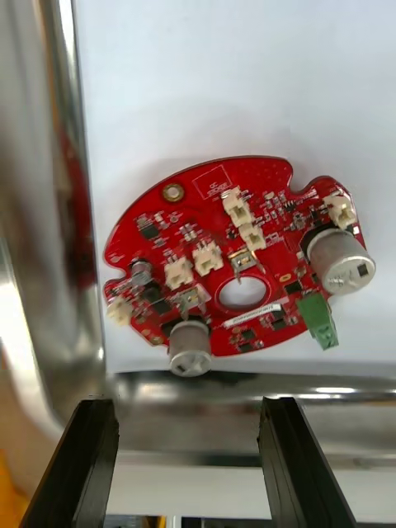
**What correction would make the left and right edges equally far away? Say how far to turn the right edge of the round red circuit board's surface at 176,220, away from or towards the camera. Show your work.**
Normal (right, down, forward): (0.08, 0.64, -0.77)
Result: turn it towards the camera by 2°

